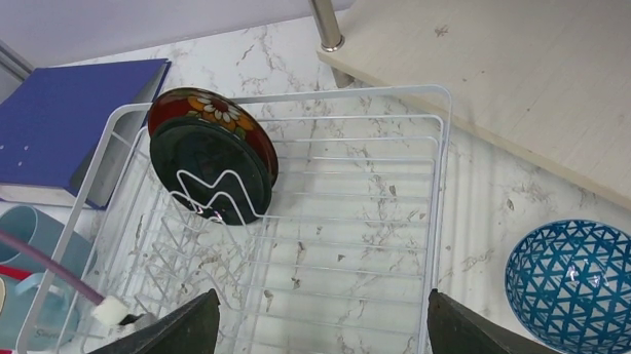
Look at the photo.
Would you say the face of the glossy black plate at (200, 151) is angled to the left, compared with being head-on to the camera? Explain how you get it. Normal (right, down, forward): x=-0.29, y=0.48, z=-0.83
Result: yes
